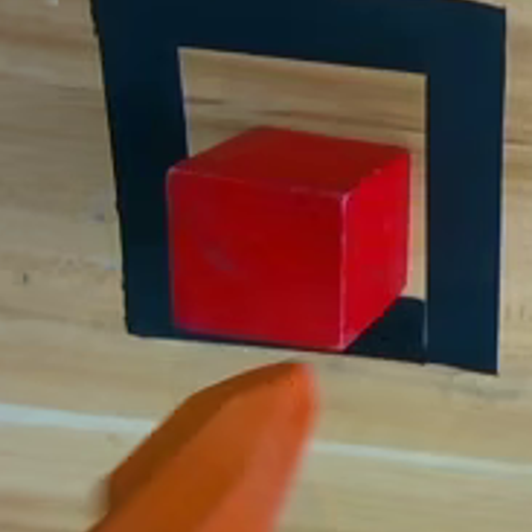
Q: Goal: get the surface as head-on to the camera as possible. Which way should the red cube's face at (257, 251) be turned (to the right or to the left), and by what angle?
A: Turn it 29 deg right
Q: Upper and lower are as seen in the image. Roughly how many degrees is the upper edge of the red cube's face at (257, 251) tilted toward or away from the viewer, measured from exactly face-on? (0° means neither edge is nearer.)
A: 25 deg toward
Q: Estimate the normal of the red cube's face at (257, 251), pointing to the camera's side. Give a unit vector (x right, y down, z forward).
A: (-0.45, 0.39, -0.81)
